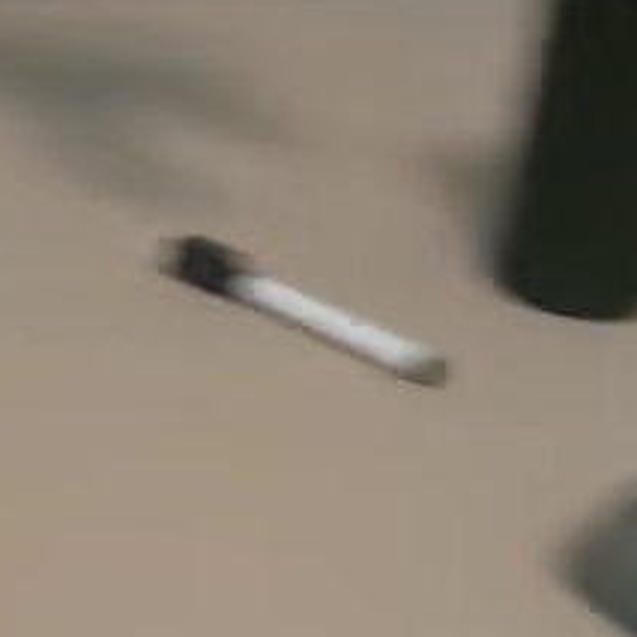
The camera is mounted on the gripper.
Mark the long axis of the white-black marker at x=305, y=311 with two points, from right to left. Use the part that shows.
x=445, y=377 and x=165, y=246
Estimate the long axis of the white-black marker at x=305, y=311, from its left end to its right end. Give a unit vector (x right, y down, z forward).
(0.81, 0.39, -0.44)
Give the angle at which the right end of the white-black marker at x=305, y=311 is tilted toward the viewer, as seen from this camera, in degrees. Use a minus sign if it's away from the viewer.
28
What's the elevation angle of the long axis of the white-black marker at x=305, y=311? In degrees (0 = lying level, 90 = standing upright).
2°.
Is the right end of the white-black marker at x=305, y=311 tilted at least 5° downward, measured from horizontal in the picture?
Yes.
